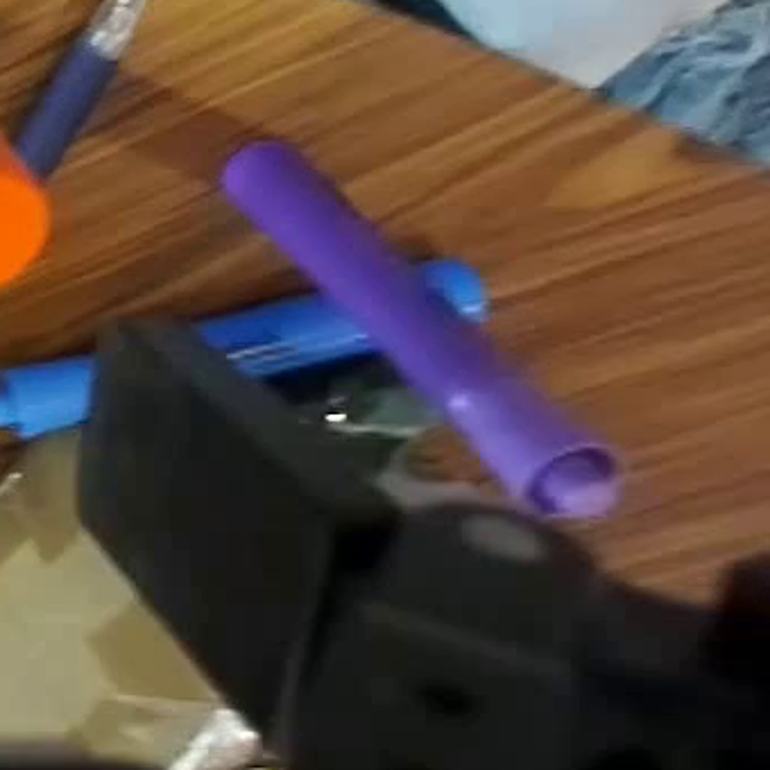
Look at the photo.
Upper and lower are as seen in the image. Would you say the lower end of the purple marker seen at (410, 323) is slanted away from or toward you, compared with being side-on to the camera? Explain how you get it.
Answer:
Ends: lower (595, 517); upper (243, 149)
Axis, upper to lower (right, down, forward): [0.47, 0.63, -0.62]
Result: Toward
